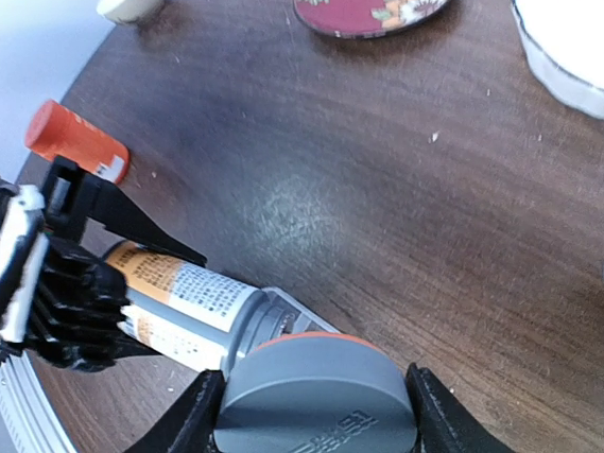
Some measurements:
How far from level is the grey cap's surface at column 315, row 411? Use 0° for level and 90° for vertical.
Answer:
38 degrees.
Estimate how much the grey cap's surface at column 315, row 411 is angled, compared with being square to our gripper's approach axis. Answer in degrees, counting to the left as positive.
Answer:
1
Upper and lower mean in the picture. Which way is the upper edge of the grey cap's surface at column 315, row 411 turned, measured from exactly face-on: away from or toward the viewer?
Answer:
Toward.
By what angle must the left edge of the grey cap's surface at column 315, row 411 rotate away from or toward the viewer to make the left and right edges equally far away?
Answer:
0 degrees.
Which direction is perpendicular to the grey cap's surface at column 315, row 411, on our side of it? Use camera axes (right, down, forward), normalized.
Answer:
(-0.04, 0.25, -0.97)
